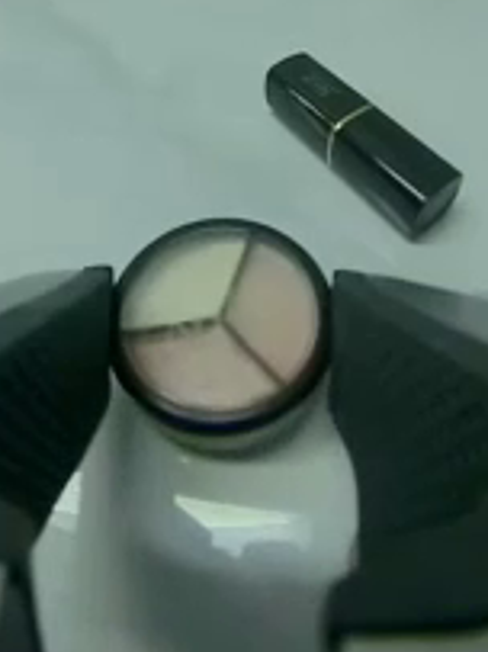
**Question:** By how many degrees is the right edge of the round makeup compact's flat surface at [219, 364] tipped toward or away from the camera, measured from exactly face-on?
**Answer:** Toward the camera by 3 deg.

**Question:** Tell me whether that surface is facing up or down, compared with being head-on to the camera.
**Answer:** Down.

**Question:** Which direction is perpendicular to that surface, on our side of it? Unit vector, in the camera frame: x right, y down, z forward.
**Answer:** [0.00, 0.11, -0.99]

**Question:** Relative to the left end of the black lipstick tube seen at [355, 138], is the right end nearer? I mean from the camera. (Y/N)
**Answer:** Y

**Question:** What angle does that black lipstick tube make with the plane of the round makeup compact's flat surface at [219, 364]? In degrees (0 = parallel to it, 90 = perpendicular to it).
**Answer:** 23 deg.

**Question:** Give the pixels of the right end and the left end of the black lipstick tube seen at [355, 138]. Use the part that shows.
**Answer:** [443, 212] and [271, 67]

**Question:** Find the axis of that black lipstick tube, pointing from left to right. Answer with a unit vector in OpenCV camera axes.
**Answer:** [0.56, 0.77, -0.31]

